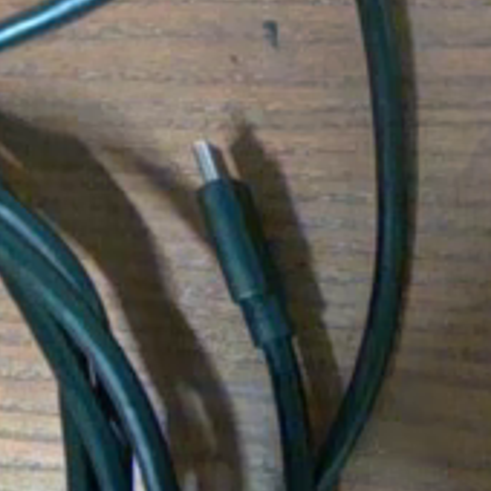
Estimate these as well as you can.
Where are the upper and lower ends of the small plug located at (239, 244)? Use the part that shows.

(201, 141) and (276, 344)

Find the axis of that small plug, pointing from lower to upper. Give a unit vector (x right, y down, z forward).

x=-0.33, y=-0.89, z=0.30

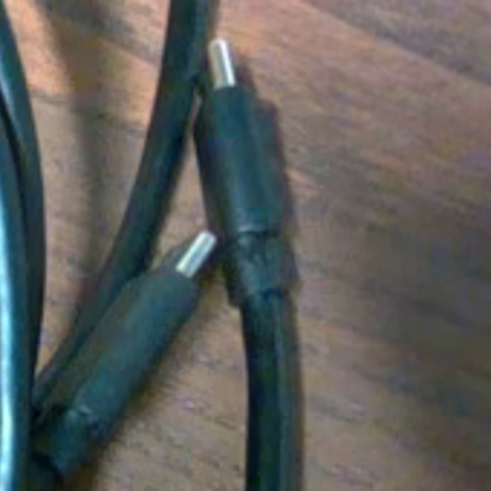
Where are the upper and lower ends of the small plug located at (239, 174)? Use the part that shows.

(214, 42) and (264, 298)

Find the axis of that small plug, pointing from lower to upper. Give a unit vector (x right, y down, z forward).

x=-0.21, y=-0.90, z=0.37

